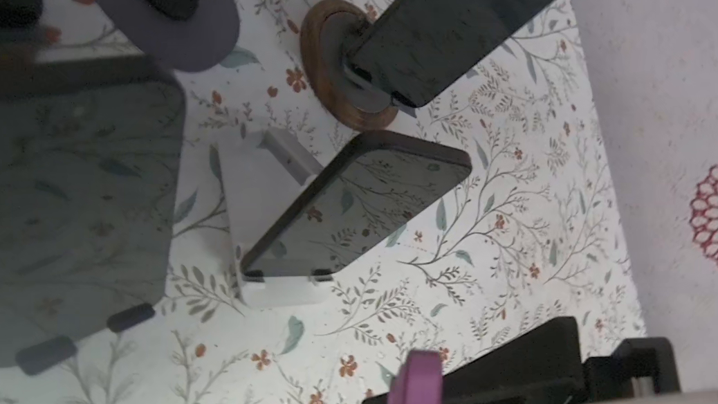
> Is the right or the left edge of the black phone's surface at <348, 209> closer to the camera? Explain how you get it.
Normal (right, down, forward): x=0.21, y=0.89, z=-0.40
Result: the left edge
